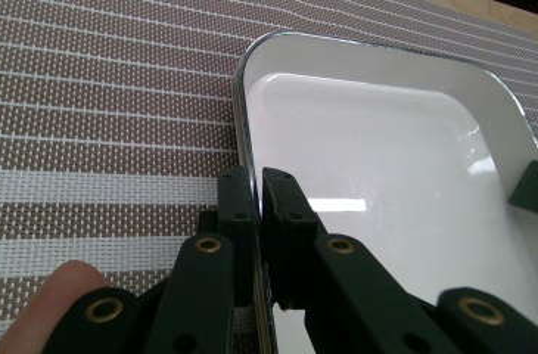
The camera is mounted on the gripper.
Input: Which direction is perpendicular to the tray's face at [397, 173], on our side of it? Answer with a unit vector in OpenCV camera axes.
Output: x=0.37, y=-0.33, z=-0.87
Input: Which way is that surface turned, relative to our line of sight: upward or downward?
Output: up
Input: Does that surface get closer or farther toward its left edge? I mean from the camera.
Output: closer
